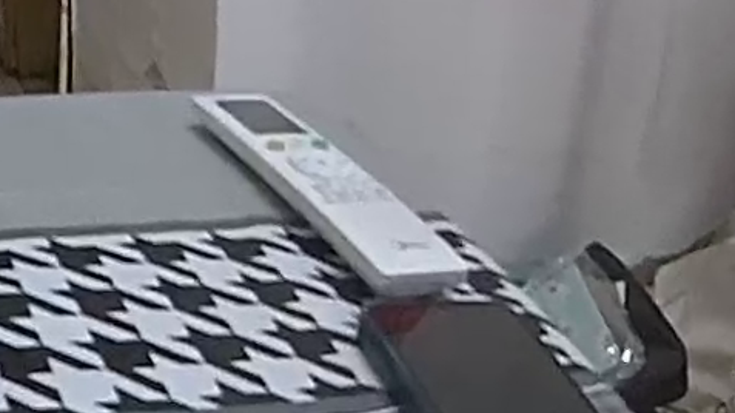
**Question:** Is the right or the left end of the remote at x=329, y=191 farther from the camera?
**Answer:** the left end

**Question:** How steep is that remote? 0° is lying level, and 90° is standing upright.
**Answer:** 0°

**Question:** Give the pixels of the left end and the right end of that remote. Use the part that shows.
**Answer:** x=202, y=87 and x=448, y=304

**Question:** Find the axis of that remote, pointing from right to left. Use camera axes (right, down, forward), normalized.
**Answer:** (-0.56, -0.44, 0.71)

